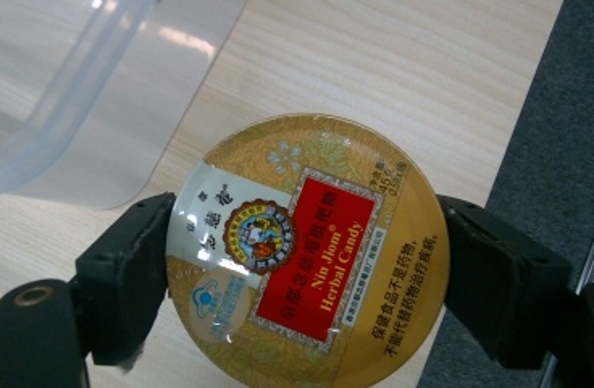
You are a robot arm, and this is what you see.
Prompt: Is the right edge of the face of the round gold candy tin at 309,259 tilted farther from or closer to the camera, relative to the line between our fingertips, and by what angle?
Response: closer by 3 degrees

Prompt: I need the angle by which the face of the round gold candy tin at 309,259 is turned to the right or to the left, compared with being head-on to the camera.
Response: right by 4 degrees

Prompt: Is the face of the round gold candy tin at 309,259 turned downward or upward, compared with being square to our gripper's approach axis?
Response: up

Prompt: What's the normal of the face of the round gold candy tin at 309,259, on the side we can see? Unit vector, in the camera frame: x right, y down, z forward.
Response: (0.04, -0.03, -1.00)

